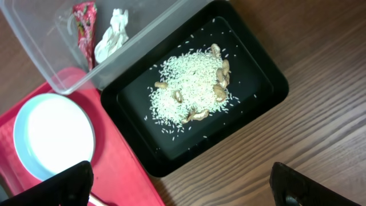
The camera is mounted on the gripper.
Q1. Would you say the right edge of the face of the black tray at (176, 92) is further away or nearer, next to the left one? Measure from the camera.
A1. Nearer.

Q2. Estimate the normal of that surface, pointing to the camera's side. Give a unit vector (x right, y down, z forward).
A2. (-0.16, 0.08, -0.98)

